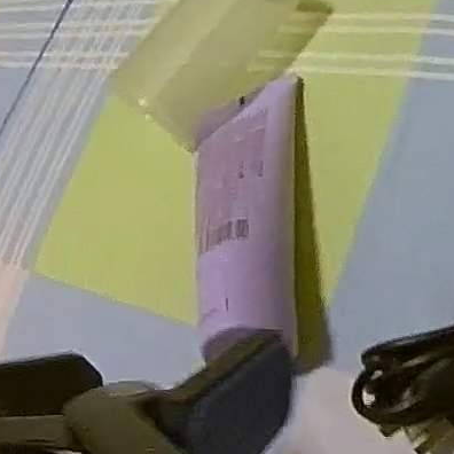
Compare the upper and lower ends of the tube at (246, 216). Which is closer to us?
lower

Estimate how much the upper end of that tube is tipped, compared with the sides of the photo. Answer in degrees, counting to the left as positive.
-2

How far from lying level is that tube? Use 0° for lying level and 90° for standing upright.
14 deg

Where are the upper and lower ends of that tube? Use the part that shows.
(253, 72) and (245, 359)

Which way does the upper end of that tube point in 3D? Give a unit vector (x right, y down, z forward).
(0.04, -0.72, 0.70)

